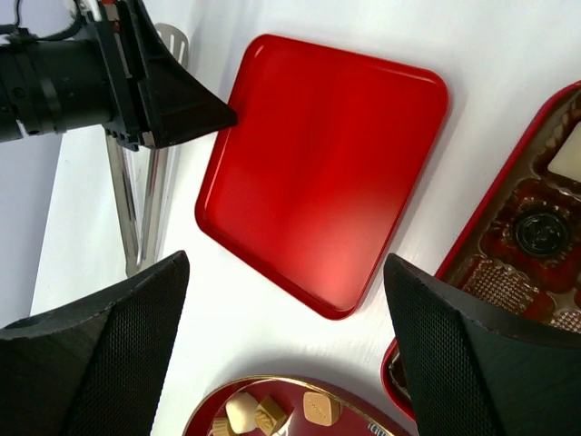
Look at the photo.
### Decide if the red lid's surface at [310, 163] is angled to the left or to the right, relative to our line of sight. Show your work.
Normal (right, down, forward): x=-0.58, y=0.01, z=-0.82
Result: left

